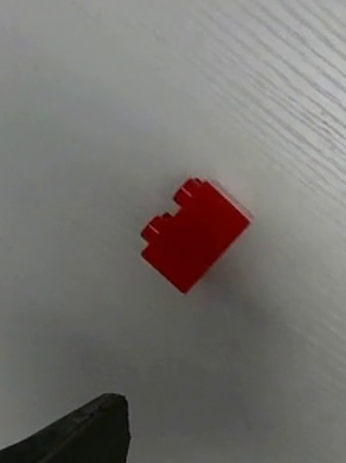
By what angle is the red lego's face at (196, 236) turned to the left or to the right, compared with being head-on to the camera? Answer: 7 degrees left
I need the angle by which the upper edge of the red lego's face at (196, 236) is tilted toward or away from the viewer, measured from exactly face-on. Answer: 4 degrees toward
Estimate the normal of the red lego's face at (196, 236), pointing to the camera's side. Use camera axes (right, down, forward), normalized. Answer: [-0.15, 0.07, -0.99]
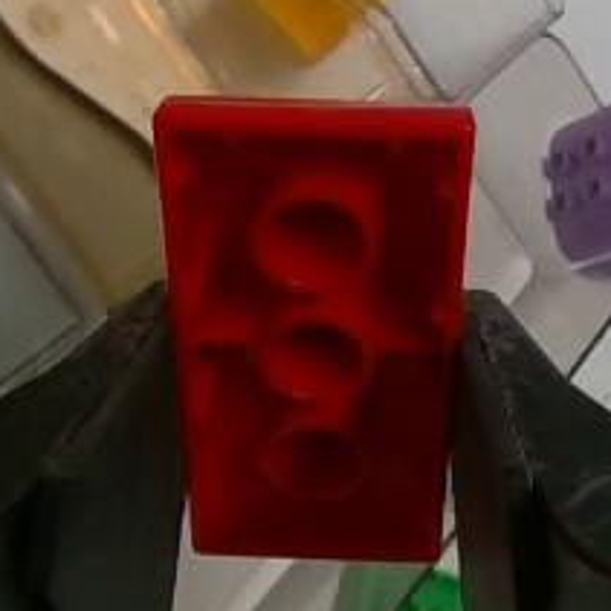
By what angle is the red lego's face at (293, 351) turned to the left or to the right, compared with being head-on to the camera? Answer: 4 degrees left
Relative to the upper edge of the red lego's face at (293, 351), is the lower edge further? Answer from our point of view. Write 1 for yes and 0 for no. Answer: 1
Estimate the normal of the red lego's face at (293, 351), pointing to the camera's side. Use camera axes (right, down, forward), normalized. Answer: [-0.05, 0.58, -0.81]
